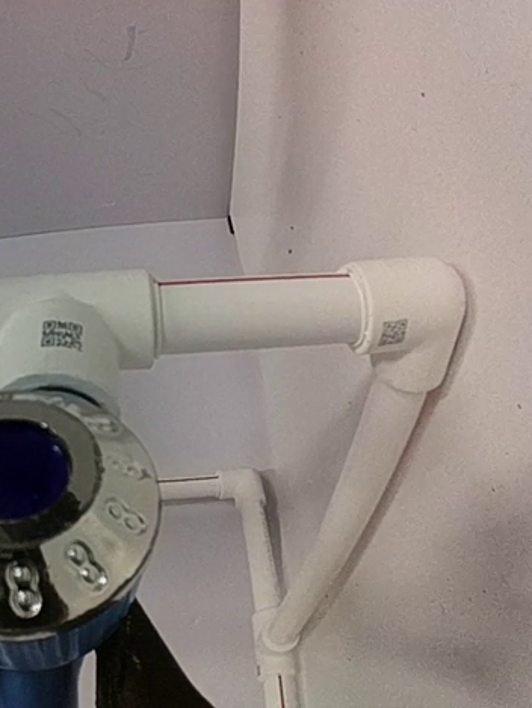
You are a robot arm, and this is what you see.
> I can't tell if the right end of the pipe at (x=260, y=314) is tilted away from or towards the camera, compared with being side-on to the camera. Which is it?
away from the camera
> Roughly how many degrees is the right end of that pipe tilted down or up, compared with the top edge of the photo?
4 degrees up
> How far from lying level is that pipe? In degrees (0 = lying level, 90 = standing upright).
86 degrees
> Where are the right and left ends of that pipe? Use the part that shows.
(x=362, y=307) and (x=159, y=321)
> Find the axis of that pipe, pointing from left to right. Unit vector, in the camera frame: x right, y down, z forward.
[0.95, -0.07, 0.32]
